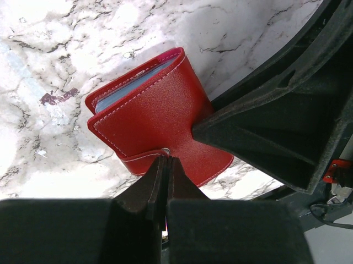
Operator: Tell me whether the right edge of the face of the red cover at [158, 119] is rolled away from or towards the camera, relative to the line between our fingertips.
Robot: Away
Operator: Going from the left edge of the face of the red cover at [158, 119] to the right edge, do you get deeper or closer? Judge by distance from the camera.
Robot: Deeper
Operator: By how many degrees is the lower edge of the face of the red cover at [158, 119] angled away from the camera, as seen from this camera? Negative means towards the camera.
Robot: 28
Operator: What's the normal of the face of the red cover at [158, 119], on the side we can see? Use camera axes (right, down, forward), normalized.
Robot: [0.29, 0.50, -0.81]
